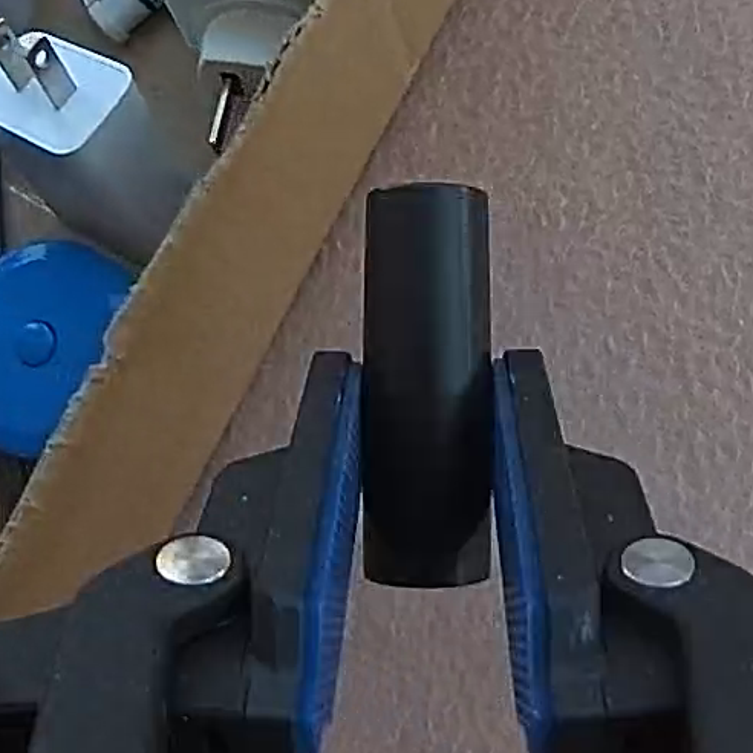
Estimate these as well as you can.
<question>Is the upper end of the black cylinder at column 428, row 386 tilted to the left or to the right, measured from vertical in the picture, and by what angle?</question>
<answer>0 degrees.</answer>
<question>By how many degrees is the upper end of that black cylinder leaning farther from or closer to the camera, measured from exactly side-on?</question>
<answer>Closer to the camera by 3 degrees.</answer>
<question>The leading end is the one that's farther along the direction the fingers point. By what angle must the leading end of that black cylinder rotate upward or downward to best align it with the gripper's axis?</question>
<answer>Turn it downward by 63 degrees.</answer>
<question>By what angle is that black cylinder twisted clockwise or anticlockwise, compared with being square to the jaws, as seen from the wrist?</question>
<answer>0 degrees.</answer>
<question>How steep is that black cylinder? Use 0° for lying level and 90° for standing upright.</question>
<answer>14 degrees.</answer>
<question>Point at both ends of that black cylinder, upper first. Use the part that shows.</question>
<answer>column 429, row 184 and column 426, row 587</answer>
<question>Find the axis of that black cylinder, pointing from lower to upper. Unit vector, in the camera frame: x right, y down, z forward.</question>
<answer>x=0.01, y=-1.00, z=-0.04</answer>
